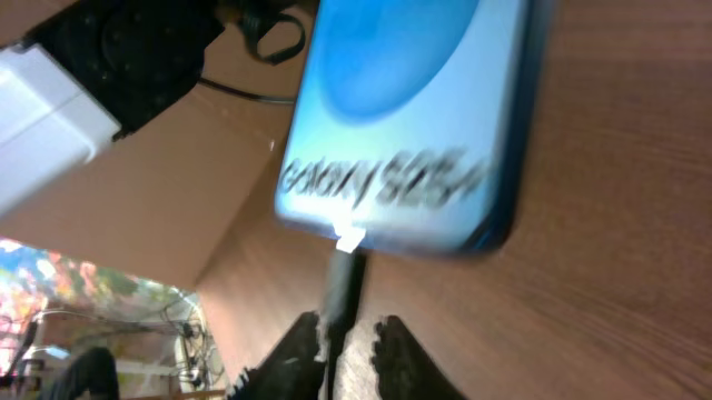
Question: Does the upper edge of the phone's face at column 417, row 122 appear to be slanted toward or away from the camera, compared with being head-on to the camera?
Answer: away

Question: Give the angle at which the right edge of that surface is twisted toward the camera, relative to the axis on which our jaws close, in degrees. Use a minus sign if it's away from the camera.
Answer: 45

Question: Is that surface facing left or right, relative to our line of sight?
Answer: left

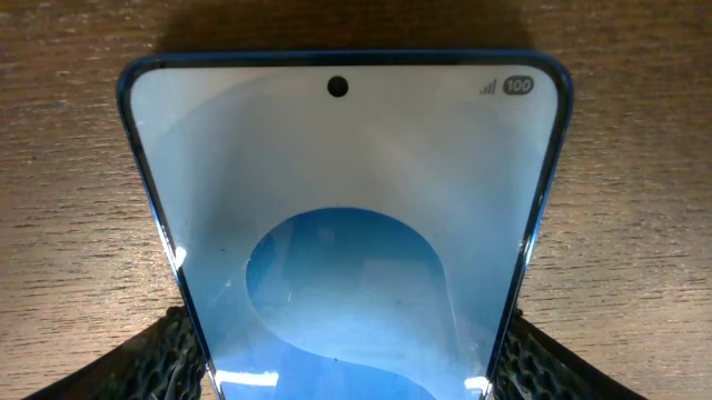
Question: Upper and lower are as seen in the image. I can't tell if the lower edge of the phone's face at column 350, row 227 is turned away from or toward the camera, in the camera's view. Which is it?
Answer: away

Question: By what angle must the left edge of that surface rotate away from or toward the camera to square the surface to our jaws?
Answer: turn it 1 degree toward the camera

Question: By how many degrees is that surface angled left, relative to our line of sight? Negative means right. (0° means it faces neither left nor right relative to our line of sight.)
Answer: 2

